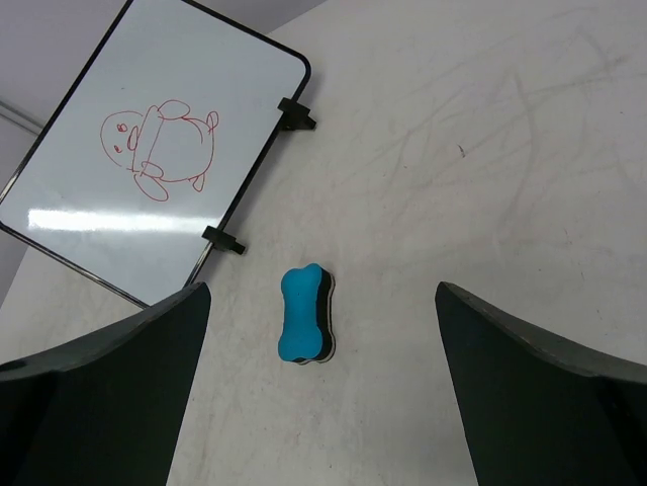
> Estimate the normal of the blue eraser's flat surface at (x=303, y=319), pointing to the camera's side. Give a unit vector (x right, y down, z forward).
x=-0.51, y=-0.41, z=-0.75
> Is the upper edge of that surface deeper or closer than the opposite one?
deeper
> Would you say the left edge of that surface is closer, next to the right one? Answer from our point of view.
no
